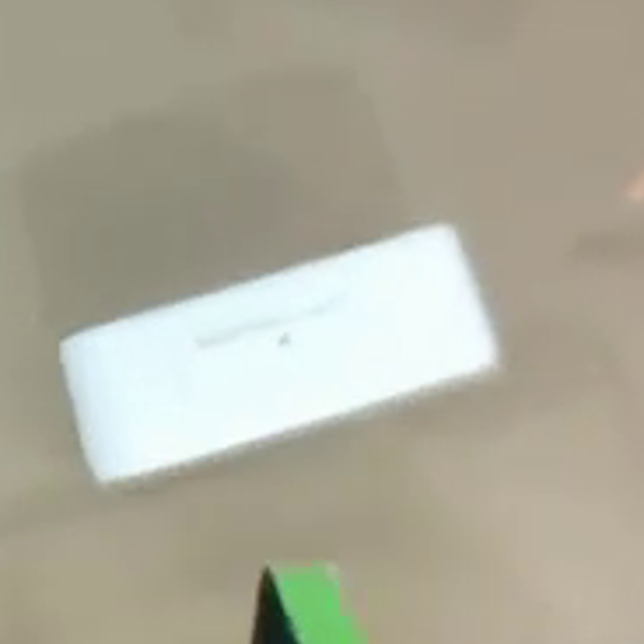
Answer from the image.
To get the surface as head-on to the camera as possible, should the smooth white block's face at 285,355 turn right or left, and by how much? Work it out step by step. Normal (right, down, forward): (0.20, -0.05, -0.98)
Result: turn it 10 degrees left
